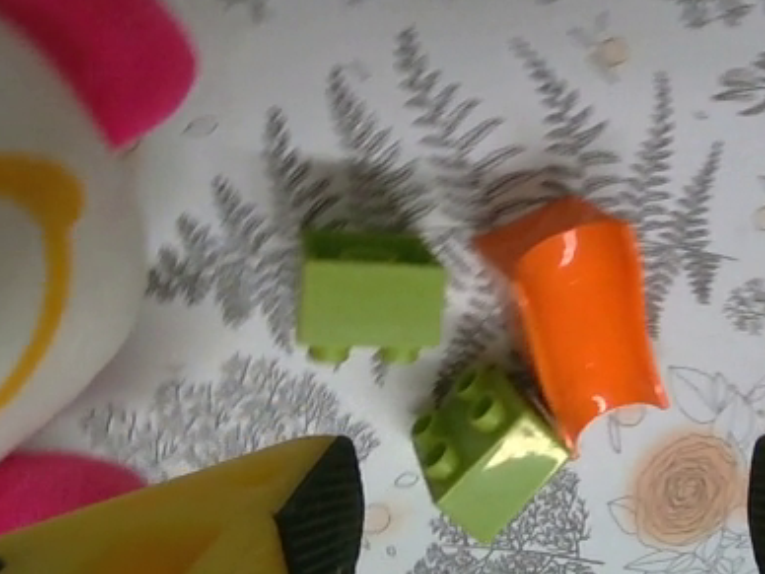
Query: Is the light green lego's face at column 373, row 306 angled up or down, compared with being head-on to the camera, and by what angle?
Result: down by 17 deg
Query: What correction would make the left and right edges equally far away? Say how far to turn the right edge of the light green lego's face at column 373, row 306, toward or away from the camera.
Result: turn it toward the camera by 8 deg
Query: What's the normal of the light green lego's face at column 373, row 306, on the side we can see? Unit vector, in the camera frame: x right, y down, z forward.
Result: [0.14, 0.27, -0.95]
